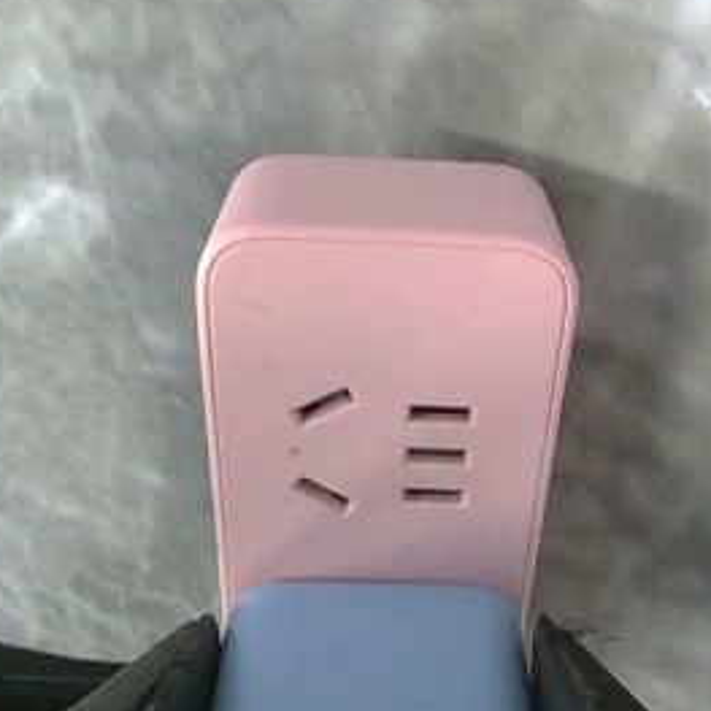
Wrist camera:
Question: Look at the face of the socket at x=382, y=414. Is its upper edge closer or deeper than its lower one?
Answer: Closer

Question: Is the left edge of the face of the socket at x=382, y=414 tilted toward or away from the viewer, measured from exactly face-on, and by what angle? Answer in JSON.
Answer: {"direction": "away", "degrees": 2}

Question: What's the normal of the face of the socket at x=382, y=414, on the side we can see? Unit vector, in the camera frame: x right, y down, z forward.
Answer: x=-0.05, y=0.48, z=-0.88

